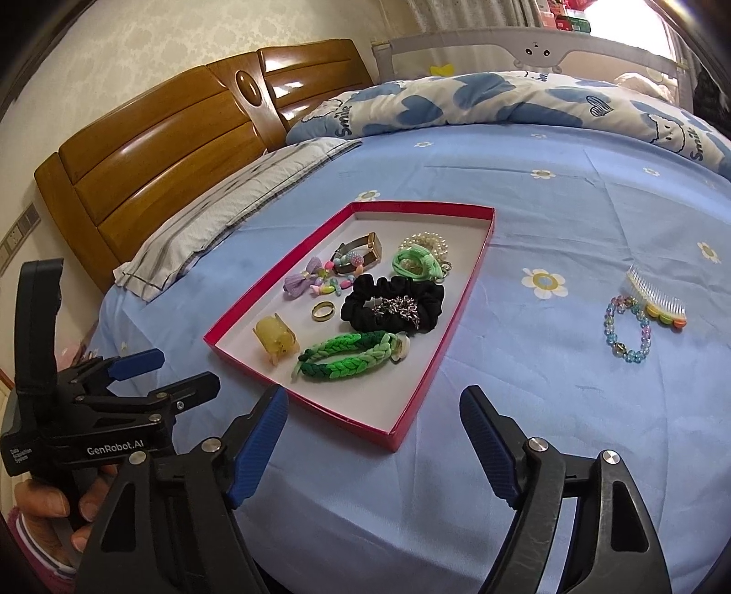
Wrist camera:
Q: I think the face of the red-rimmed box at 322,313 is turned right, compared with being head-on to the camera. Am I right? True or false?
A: false
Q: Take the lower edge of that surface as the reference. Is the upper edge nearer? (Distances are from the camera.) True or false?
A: false
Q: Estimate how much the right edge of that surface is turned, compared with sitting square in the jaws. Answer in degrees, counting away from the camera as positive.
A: -14
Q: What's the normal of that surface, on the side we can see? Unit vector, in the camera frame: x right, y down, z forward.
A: x=-0.25, y=-0.74, z=-0.62
